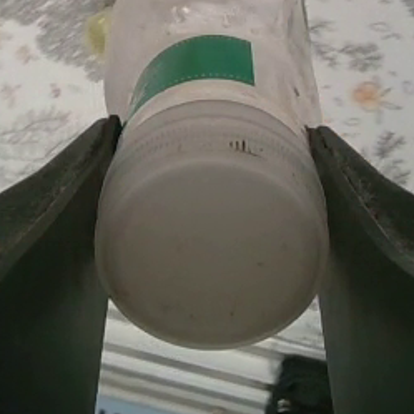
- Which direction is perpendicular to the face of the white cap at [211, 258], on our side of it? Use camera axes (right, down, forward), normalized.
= (-0.03, 0.45, -0.89)
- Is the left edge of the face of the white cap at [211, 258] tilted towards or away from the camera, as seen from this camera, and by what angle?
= 2° away from the camera
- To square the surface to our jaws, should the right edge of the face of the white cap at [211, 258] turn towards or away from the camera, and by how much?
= 0°
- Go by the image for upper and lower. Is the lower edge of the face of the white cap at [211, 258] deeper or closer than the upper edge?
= deeper
